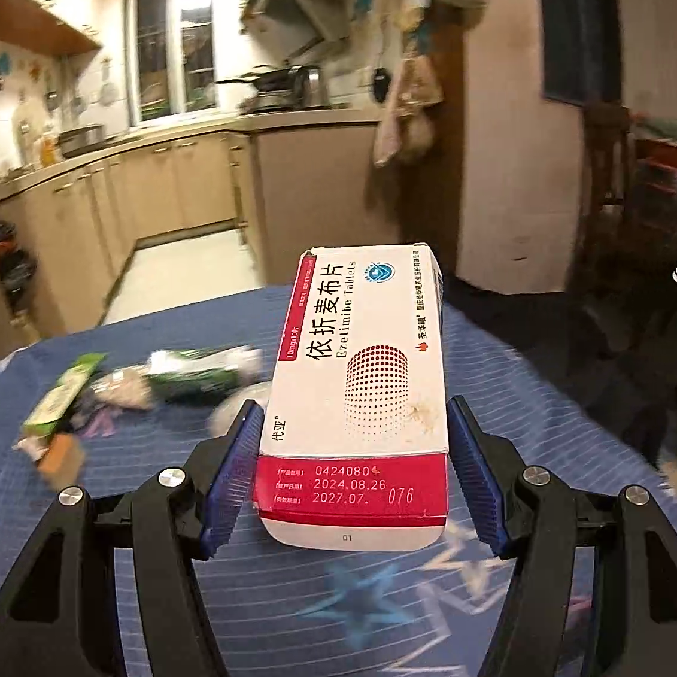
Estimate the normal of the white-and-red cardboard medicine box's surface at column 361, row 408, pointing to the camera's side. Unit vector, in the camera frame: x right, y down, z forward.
(-0.17, -0.62, -0.77)

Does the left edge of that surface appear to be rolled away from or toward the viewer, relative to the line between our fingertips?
Away.

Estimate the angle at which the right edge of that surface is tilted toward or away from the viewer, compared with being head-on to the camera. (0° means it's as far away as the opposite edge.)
8° toward.

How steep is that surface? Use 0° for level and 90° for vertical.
18°.

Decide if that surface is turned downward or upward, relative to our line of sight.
Up.

